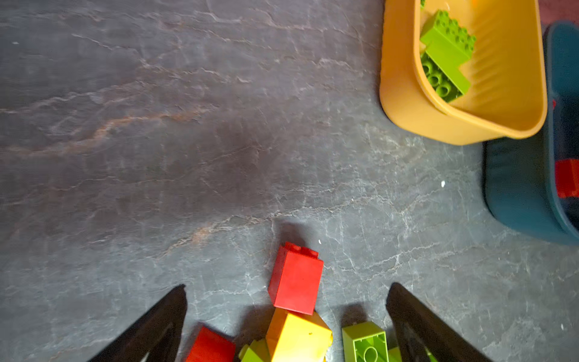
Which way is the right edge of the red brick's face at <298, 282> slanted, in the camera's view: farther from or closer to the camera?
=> farther
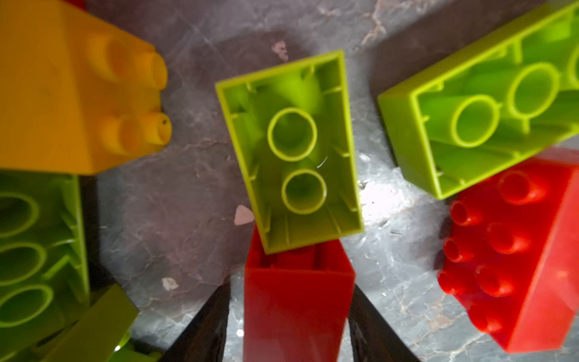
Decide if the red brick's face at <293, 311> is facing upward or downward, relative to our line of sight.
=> down
